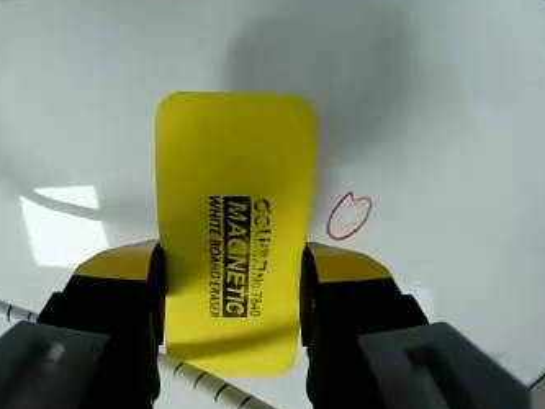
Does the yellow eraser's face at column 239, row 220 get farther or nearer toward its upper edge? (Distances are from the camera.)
Nearer

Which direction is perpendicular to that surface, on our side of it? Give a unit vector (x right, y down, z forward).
x=0.12, y=0.25, z=-0.96

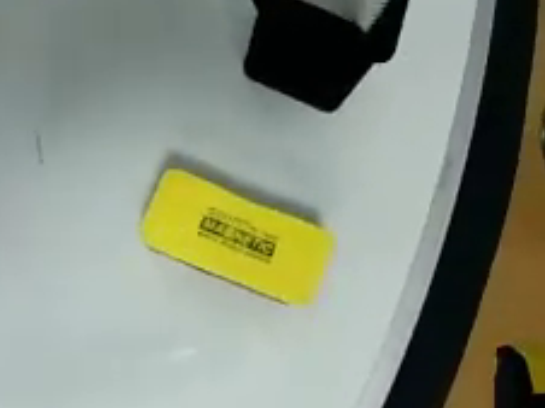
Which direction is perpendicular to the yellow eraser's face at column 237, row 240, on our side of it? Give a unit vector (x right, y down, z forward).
x=0.16, y=-0.15, z=-0.98

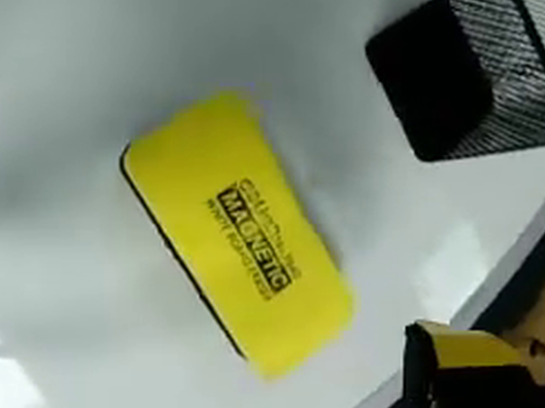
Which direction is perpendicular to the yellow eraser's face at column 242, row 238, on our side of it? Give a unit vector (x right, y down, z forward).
x=0.41, y=0.02, z=-0.91

